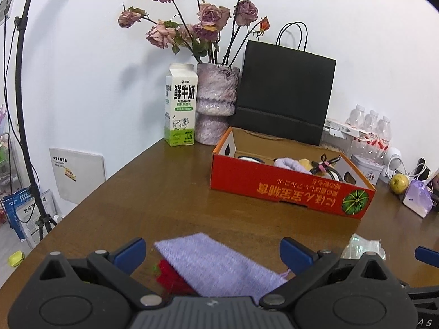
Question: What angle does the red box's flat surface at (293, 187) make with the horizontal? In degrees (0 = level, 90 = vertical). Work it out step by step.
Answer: Normal (right, down, forward): (-0.19, 0.41, -0.89)
Up: (0.12, -0.91, -0.40)
Result: 87 degrees

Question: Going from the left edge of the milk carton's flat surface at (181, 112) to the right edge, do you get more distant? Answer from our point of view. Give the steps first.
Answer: Normal (right, down, forward): (0.45, 0.39, -0.80)
Result: Yes

